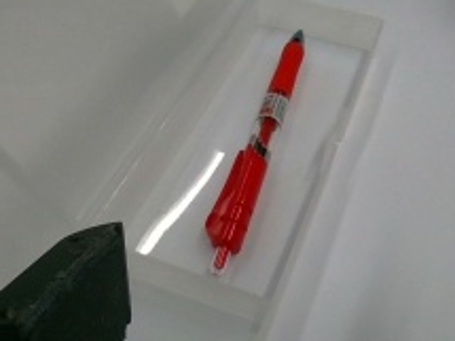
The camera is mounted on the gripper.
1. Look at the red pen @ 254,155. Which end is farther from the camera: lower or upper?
The upper end
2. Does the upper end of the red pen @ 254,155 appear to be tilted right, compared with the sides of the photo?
Yes
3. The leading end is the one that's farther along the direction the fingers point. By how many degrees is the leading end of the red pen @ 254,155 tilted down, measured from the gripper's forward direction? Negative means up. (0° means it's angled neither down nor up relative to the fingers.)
-39
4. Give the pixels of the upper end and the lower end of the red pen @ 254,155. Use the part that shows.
302,31 and 209,271
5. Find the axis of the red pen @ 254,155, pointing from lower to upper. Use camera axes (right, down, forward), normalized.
[0.32, -0.75, 0.58]
